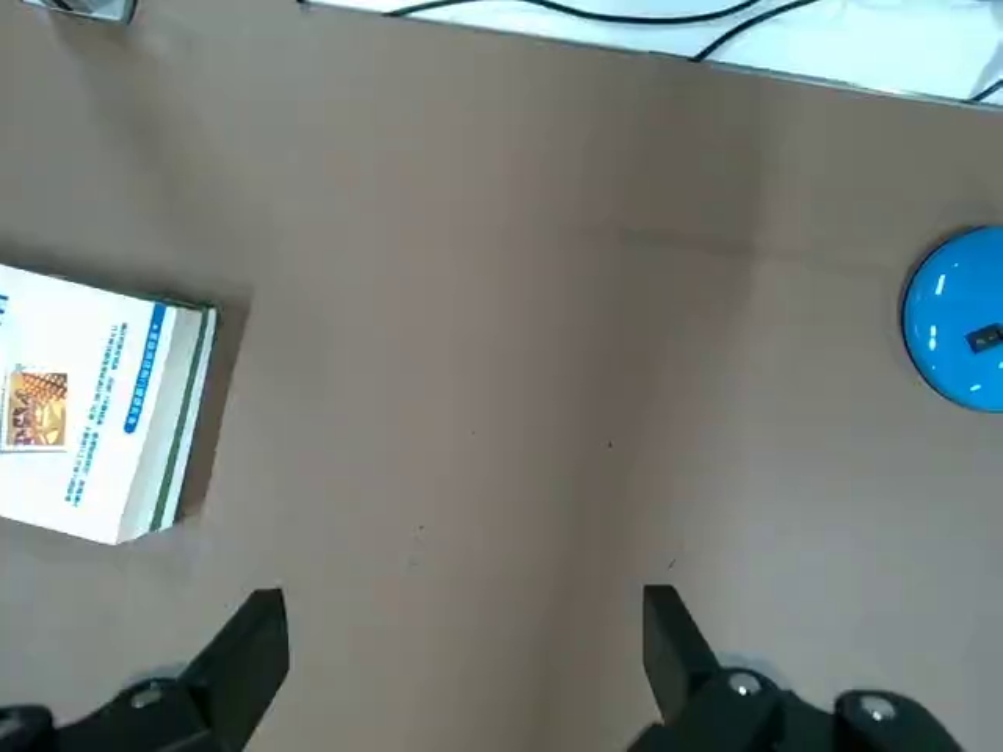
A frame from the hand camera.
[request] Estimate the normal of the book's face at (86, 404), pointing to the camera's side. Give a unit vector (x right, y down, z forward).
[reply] [0.02, -0.03, -1.00]
